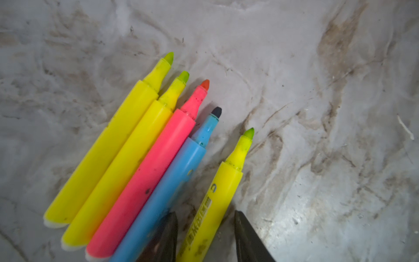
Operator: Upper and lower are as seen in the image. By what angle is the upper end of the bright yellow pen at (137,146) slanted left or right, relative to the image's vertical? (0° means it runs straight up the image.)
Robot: 34° right
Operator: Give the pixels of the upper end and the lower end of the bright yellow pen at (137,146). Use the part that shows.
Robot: (187,72) and (68,250)
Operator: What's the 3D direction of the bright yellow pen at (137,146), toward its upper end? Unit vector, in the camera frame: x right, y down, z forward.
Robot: (0.56, -0.82, 0.12)
